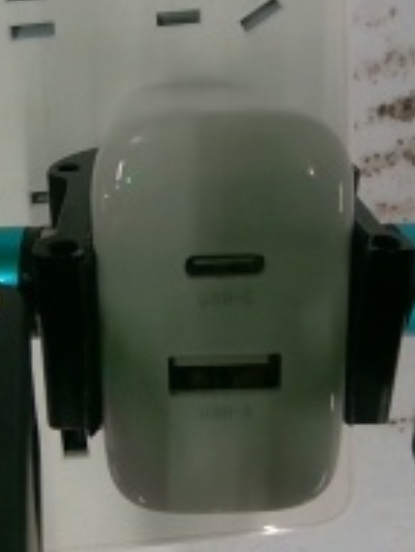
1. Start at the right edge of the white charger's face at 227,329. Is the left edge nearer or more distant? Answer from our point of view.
Nearer.
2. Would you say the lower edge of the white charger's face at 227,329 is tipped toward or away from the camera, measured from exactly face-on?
Away.
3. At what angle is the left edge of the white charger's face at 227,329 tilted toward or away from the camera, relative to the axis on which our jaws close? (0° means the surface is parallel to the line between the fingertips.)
0°.
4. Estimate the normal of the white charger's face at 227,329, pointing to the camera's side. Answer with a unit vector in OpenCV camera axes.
x=0.11, y=0.28, z=-0.95
